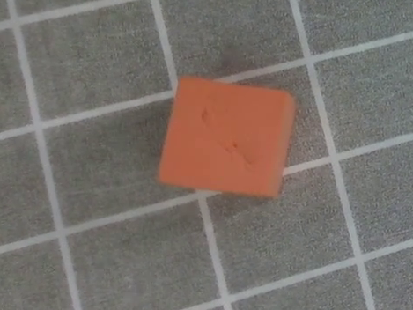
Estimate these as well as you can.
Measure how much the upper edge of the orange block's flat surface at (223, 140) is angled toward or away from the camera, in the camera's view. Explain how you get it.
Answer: Normal (right, down, forward): (-0.14, -0.05, -0.99)
Result: 4 degrees away from the camera
